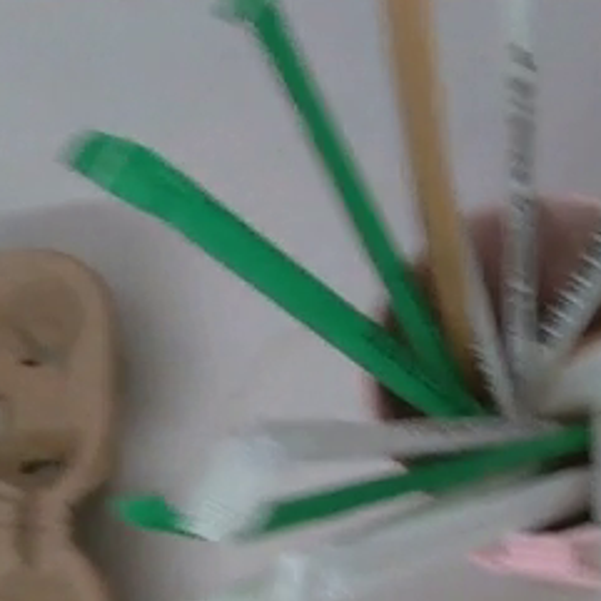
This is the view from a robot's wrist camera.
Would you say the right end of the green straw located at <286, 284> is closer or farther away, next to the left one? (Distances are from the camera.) Farther away
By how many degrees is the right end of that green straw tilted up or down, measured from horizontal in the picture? Down by 37°
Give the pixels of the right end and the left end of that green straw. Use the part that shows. <470, 423> and <82, 129>
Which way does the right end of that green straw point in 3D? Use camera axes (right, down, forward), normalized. (0.72, 0.53, 0.45)
